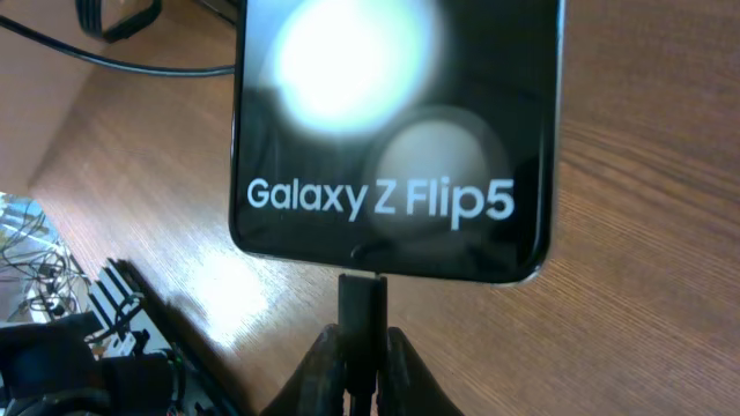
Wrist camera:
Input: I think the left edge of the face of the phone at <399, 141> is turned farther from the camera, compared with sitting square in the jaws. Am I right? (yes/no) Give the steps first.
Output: Normal (right, down, forward): x=-0.34, y=0.00, z=-0.94
Line between the fingertips: x=1.00, y=0.01, z=0.00
Result: yes
